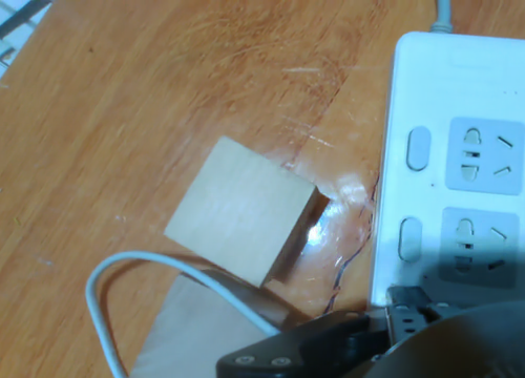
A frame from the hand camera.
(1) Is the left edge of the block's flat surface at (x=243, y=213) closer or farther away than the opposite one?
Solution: farther away
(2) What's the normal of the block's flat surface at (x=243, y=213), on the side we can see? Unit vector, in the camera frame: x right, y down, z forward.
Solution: (-0.15, -0.11, -0.98)
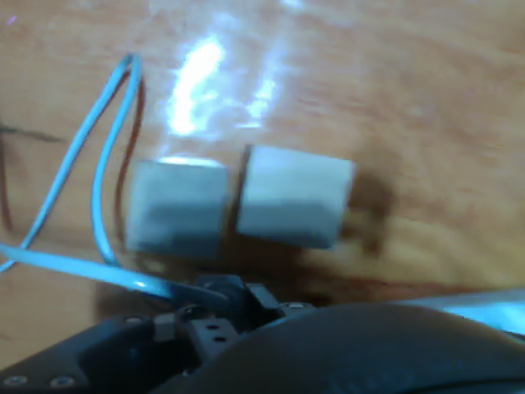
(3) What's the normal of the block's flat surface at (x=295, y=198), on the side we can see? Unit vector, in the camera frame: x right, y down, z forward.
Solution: (0.12, 0.11, -0.99)
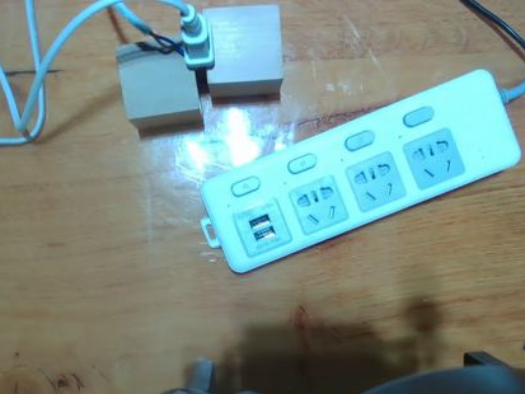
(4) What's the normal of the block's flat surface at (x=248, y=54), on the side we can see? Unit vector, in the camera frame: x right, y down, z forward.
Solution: (0.04, -0.01, -1.00)
